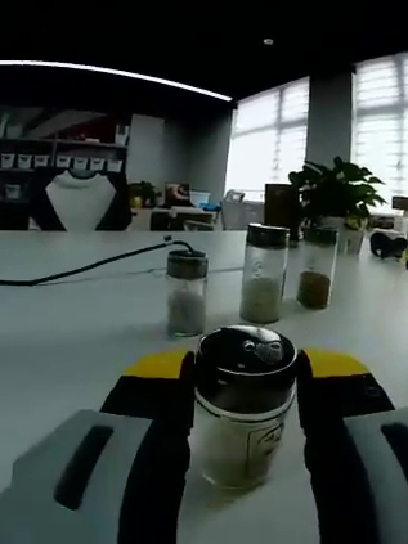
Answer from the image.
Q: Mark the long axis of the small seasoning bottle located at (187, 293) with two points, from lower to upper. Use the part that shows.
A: (186, 336) and (189, 250)
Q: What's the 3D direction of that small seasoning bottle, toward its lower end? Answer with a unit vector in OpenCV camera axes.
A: (-0.06, 0.97, 0.26)
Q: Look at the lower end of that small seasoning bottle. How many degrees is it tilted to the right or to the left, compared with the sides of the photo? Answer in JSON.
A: {"direction": "left", "degrees": 2}
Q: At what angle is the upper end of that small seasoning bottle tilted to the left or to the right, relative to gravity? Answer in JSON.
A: {"direction": "none", "degrees": 0}
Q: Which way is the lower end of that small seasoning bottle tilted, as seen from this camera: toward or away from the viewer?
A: away
